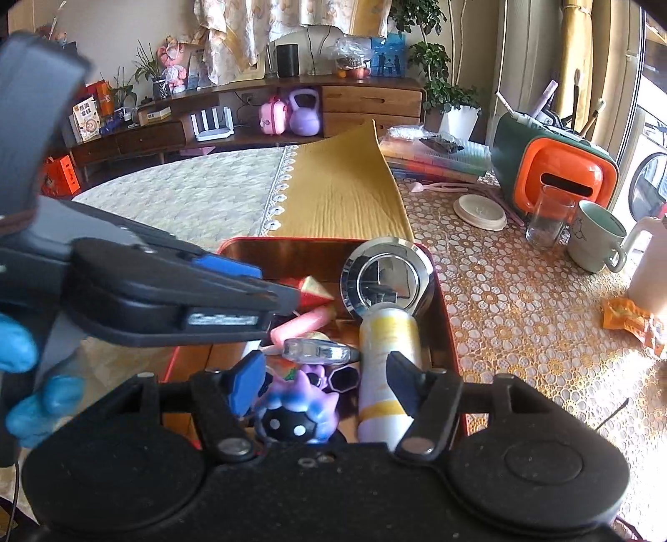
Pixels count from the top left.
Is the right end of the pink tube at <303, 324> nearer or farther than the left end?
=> Farther
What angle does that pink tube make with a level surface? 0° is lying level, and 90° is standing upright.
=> 7°
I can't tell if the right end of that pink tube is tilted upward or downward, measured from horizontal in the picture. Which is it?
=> Up
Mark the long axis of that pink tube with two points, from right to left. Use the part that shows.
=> <336, 310> and <271, 338>
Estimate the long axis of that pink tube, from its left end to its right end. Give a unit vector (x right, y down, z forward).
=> [0.81, -0.30, 0.51]
